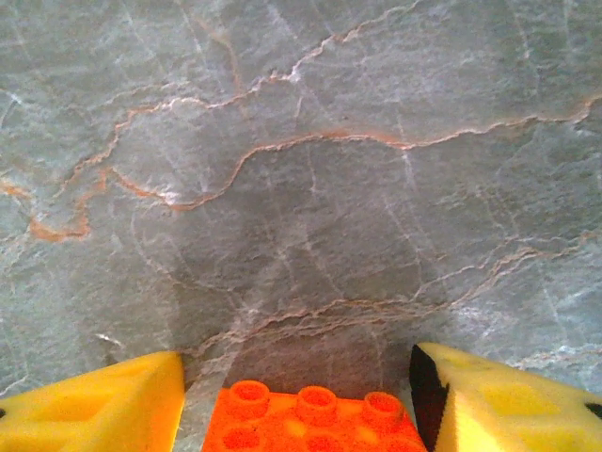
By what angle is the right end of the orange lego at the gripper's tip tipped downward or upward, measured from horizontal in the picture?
Down by 4°.
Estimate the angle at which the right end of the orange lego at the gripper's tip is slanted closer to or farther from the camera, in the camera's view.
Farther by 4°.
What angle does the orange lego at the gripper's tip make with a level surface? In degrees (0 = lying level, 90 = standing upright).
3°.
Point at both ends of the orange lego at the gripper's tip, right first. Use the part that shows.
(423, 426) and (208, 409)
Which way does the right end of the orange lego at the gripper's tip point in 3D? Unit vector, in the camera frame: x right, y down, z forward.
[1.00, 0.08, 0.00]
